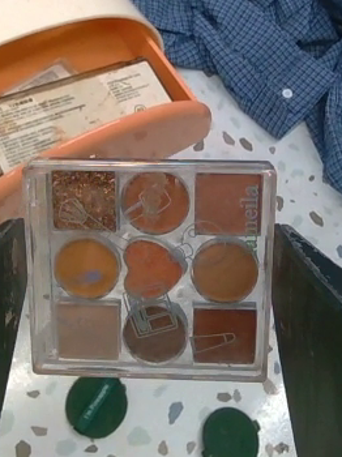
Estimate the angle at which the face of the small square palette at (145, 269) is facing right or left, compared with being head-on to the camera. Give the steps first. Normal (right, down, forward): (-0.08, 0.29, -0.95)
Result: 8 degrees left
